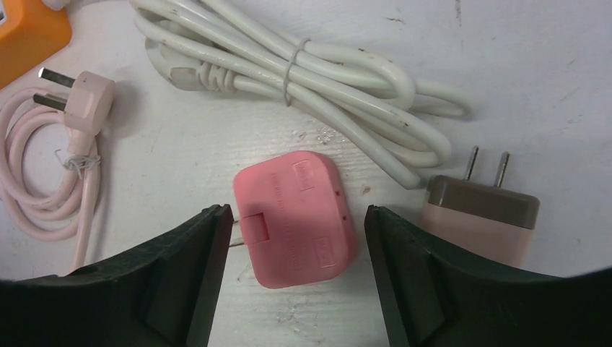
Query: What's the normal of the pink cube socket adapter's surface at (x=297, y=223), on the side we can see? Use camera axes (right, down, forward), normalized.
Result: x=-0.28, y=-0.02, z=-0.96
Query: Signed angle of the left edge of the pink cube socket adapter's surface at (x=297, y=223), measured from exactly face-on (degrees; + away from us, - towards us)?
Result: 18
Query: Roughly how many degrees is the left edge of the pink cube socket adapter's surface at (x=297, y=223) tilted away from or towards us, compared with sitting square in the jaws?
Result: away by 17 degrees
